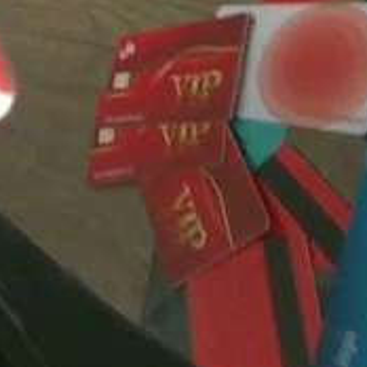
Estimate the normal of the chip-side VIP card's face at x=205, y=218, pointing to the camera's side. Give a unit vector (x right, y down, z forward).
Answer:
x=-0.70, y=-0.33, z=-0.63
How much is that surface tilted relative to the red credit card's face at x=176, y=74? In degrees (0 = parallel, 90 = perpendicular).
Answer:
1 degree
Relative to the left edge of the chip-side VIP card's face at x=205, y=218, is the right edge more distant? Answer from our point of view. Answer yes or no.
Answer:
No
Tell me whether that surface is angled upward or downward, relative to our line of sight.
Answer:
Upward
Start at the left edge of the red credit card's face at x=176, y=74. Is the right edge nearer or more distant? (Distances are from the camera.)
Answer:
Nearer
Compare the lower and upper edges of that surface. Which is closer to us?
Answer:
The lower edge
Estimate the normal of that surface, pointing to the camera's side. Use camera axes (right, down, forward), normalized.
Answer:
x=-0.70, y=-0.33, z=-0.63
